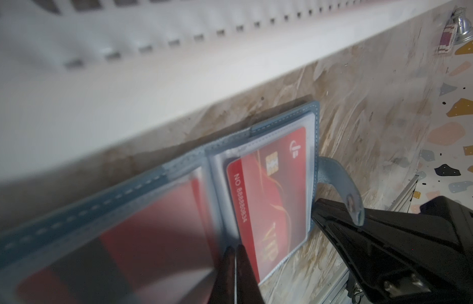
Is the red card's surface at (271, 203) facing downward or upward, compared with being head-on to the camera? down
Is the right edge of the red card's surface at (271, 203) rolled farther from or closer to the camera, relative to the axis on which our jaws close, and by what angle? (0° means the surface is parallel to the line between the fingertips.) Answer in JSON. {"direction": "farther", "degrees": 33}
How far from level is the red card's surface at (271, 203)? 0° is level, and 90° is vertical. 2°
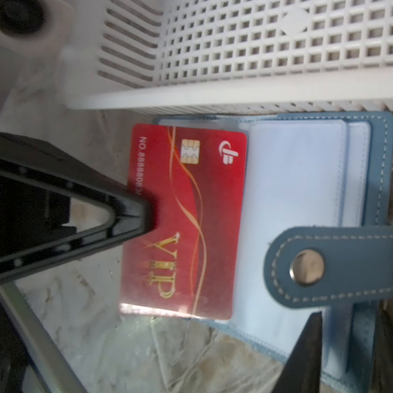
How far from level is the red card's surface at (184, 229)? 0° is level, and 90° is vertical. 18°
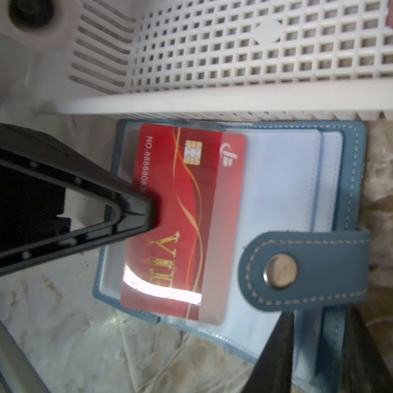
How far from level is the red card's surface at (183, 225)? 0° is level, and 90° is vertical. 7°
